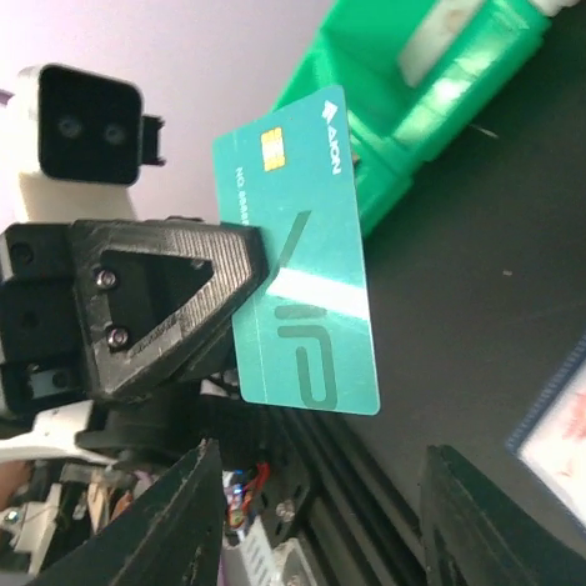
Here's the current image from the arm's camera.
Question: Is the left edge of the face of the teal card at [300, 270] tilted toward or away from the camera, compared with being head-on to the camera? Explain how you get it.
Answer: Normal (right, down, forward): (-0.70, 0.10, -0.71)
Result: Away

